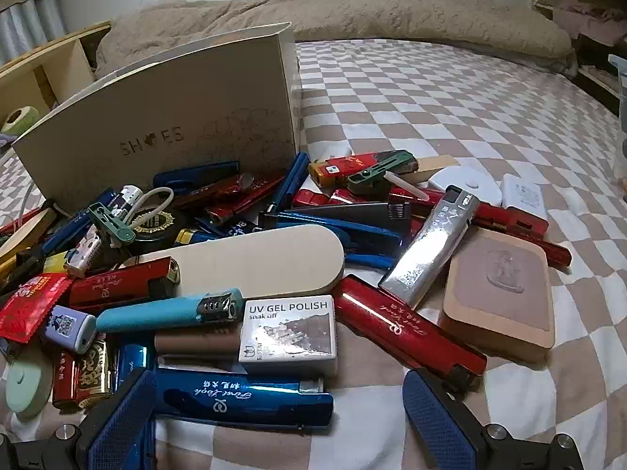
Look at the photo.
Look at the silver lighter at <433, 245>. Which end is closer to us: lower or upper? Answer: lower
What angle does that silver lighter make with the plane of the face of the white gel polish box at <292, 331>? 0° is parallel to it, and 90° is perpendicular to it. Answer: 18 deg
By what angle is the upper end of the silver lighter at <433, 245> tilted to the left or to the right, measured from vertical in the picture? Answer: 32 deg right
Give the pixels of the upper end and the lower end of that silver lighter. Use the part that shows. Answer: <466, 189> and <397, 300>
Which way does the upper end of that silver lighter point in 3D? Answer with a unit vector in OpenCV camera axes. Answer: (0.62, -0.74, 0.26)
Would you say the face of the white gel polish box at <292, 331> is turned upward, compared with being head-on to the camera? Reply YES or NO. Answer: YES
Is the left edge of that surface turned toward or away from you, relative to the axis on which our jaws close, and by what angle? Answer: 10 deg away
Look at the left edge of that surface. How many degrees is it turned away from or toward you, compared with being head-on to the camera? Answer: 9 deg away
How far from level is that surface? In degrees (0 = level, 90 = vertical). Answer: 1 deg
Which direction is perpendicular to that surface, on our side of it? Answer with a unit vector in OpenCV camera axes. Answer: (-0.09, -0.73, -0.68)
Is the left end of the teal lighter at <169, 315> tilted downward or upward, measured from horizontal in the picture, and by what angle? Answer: 7 deg down
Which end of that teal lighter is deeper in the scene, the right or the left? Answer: left
